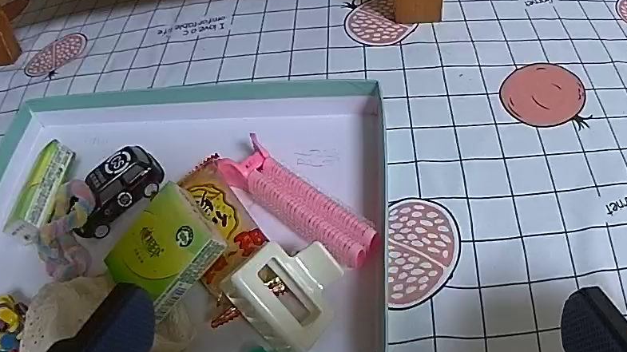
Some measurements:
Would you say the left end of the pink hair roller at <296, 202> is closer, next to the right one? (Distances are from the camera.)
no

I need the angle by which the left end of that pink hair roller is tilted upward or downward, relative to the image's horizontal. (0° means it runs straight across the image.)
35 degrees up

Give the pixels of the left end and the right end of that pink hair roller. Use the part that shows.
<225, 151> and <369, 252>

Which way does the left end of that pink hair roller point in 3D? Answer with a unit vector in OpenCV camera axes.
[-0.77, -0.51, 0.38]

